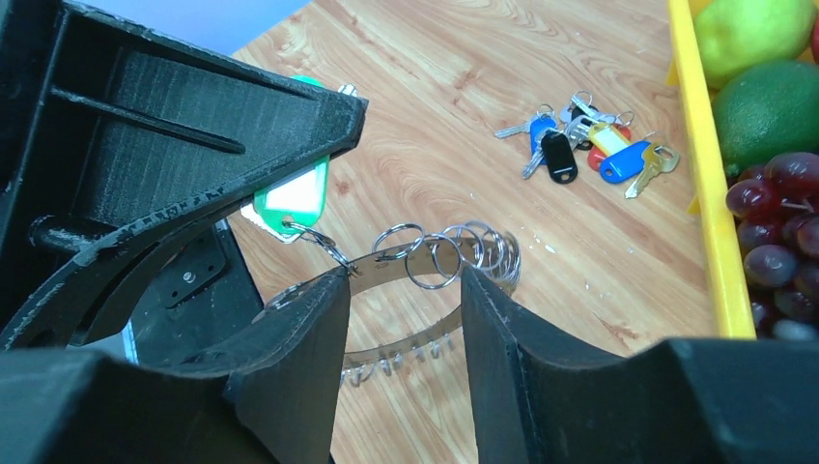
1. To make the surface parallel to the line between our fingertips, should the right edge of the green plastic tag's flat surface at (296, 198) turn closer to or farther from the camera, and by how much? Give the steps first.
Normal (right, down, forward): (0.04, 0.05, -1.00)
Line between the fingertips: (1.00, -0.01, -0.01)
Result: Turn it closer to the camera by 3°
